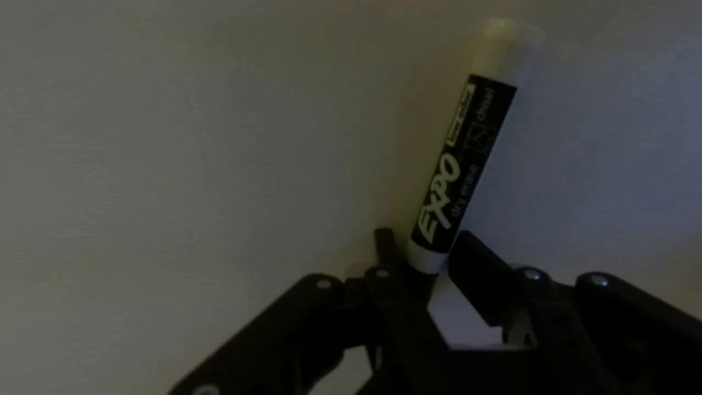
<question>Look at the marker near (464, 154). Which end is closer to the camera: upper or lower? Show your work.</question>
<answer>Ends: lower (418, 270); upper (517, 21)
Axis, upper to lower (right, down, forward): [-0.28, 0.91, 0.31]
Result: the upper end</answer>
